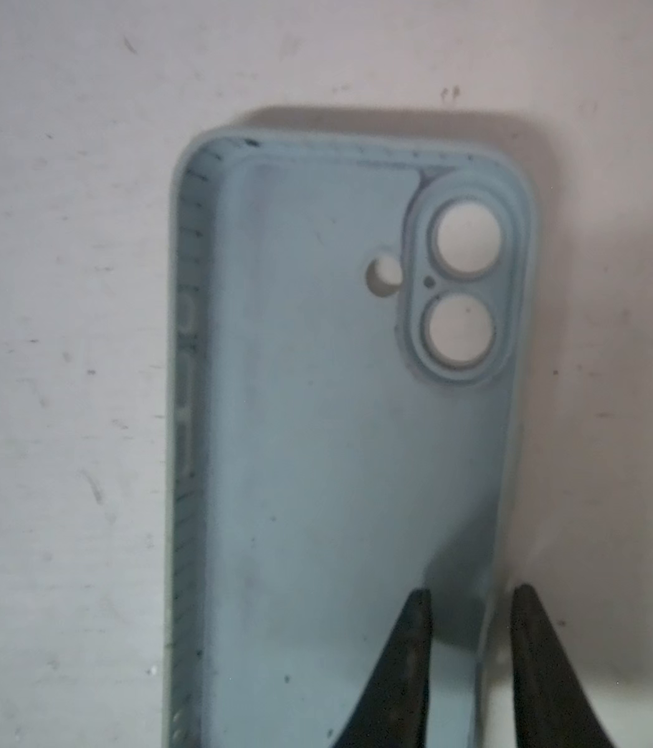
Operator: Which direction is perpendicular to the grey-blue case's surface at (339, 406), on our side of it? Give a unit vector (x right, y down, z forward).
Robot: x=-0.40, y=0.12, z=-0.91
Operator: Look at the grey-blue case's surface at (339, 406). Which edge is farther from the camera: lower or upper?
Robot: lower
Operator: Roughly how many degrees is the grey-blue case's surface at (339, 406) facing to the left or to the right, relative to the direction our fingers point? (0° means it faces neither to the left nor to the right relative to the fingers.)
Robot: left by 5 deg
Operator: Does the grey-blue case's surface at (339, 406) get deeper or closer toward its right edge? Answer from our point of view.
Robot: closer
